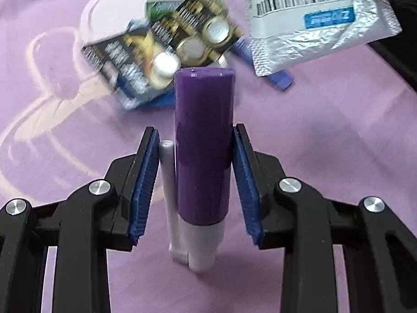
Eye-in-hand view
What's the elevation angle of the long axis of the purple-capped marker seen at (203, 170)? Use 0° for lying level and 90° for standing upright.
54 deg
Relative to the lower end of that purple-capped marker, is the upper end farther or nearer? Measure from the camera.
Nearer
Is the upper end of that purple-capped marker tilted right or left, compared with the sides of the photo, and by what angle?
2 deg right
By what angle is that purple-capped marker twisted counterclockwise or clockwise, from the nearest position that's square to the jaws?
1 deg clockwise
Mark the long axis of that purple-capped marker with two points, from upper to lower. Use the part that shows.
(206, 67) and (199, 271)
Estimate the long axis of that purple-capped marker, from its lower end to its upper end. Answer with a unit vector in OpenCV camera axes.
(0.03, -0.90, -0.44)
